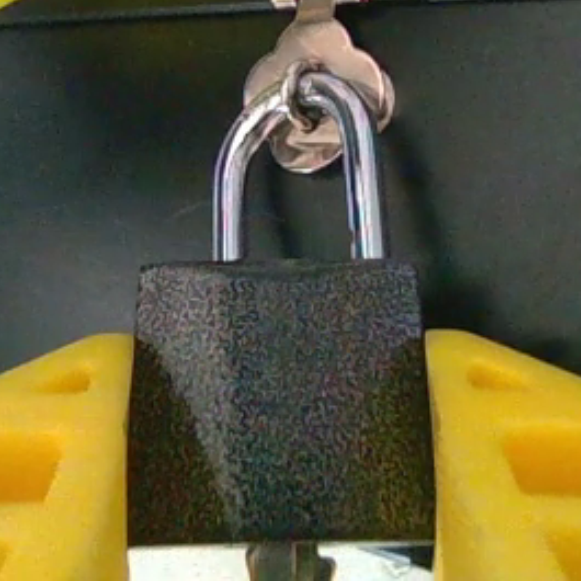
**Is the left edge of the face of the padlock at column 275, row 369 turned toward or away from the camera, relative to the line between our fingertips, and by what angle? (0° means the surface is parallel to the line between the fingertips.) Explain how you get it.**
Normal (right, down, forward): (-0.07, 0.05, -1.00)
Line between the fingertips: (1.00, -0.01, 0.01)
Result: 5° away

